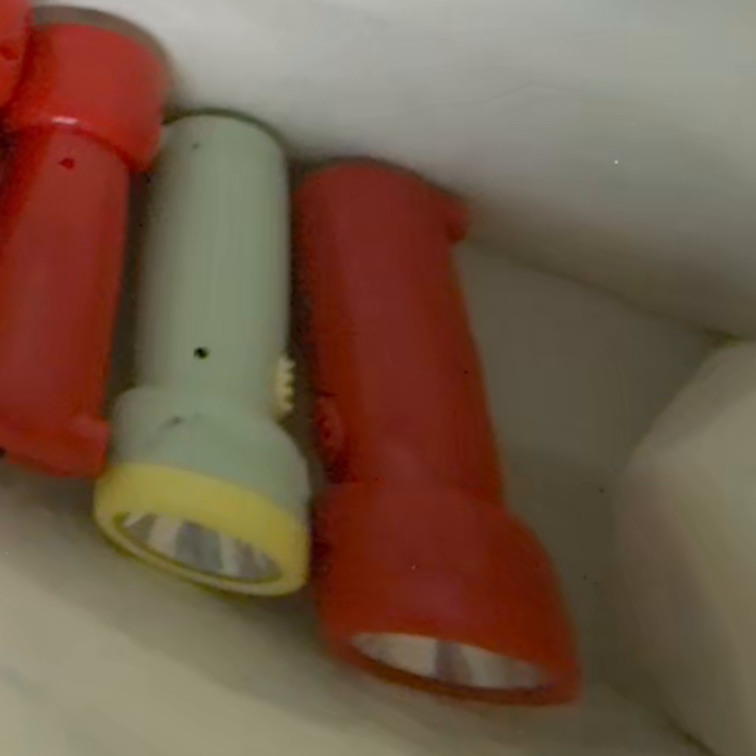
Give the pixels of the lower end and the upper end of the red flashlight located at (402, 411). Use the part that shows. (462, 697) and (351, 163)
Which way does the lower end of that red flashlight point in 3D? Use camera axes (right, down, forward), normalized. x=0.05, y=0.89, z=-0.46
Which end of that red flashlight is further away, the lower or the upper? The upper end.
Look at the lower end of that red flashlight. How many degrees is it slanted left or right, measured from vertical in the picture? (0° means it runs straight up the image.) Right by 12 degrees.
